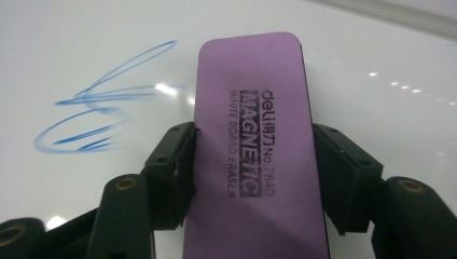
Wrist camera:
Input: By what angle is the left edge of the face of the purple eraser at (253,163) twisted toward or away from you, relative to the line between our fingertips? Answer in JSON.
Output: {"direction": "away", "degrees": 9}
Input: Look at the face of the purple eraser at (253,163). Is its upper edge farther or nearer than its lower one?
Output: Farther.
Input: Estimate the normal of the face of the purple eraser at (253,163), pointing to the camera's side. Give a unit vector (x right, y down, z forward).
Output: (-0.14, -0.32, -0.94)
